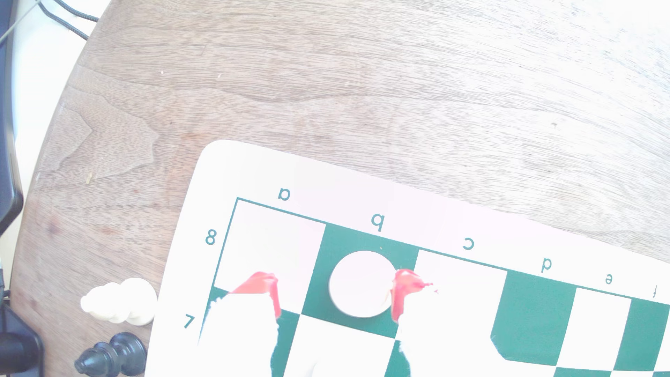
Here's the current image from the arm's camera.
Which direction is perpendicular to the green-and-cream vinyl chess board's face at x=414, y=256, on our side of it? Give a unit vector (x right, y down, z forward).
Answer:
[-0.04, -0.21, -0.98]
